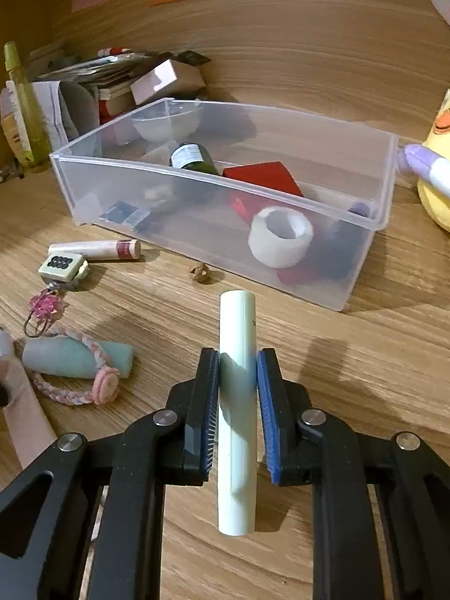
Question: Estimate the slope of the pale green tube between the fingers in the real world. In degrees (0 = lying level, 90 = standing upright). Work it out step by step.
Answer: Ends: upper (x=236, y=290); lower (x=237, y=535)
Axis, lower to upper (right, down, forward): [0.01, -0.96, 0.29]
Up: [-0.06, -0.64, -0.76]
Result: 23°

